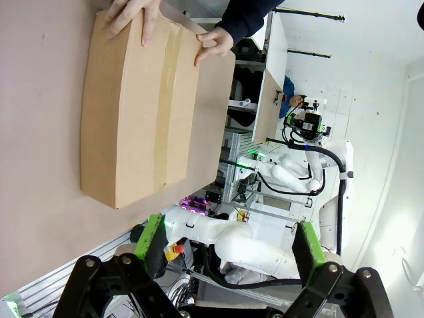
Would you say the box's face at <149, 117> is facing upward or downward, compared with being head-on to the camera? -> downward
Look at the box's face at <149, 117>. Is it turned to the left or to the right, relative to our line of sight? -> to the right
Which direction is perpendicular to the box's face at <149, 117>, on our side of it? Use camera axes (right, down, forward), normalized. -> x=0.90, y=0.21, z=-0.37
